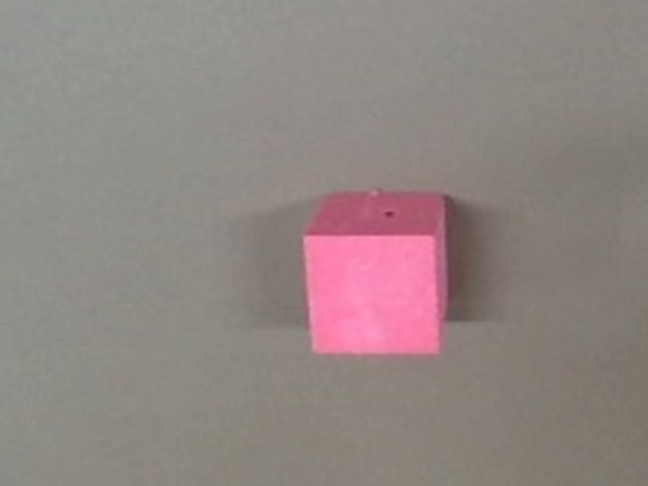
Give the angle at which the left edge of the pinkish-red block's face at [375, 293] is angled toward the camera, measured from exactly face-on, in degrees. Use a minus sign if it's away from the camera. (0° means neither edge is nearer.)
-7
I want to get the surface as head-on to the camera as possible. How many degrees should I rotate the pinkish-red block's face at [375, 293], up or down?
Turn it up by 24°.
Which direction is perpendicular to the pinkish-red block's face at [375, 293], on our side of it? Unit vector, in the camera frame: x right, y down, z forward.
(-0.16, 0.37, -0.92)
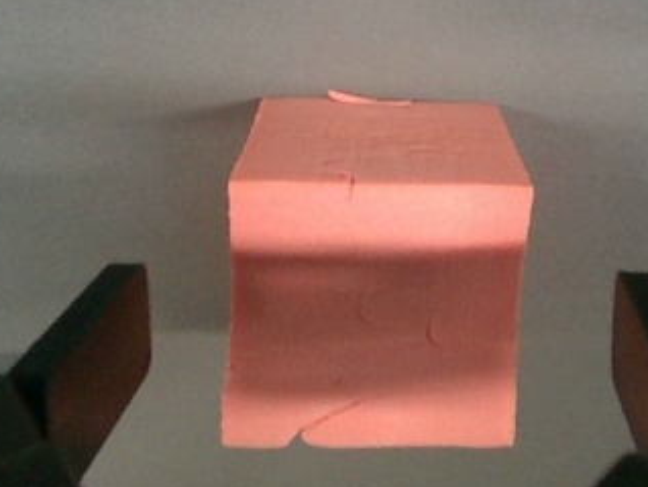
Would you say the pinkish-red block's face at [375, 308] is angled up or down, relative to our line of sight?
Down.
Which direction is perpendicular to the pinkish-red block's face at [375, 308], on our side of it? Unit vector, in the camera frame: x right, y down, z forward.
(-0.05, 0.41, -0.91)
